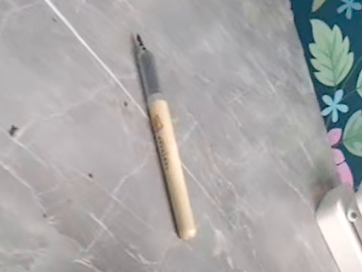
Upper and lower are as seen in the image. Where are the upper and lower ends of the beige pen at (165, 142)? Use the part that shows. (138, 34) and (189, 238)
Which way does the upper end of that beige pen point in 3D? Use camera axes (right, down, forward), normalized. (-0.24, -0.86, 0.45)
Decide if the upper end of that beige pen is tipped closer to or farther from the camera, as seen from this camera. farther
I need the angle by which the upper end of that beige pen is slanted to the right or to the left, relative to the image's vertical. left by 14 deg
